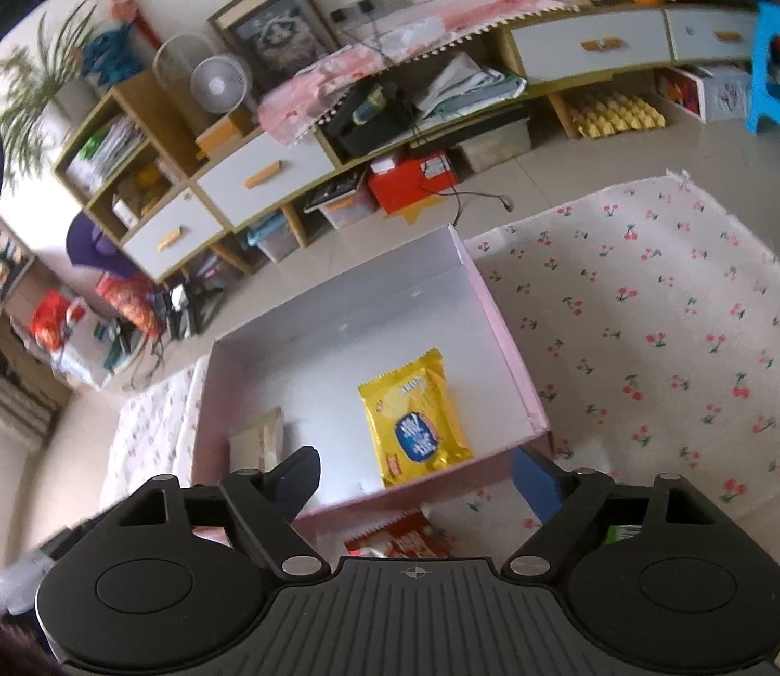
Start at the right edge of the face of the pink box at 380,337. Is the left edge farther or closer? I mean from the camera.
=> farther
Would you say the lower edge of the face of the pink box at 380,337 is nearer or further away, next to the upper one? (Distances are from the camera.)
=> nearer
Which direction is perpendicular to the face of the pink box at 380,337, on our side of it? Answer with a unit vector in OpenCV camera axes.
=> x=-0.42, y=-0.57, z=-0.71
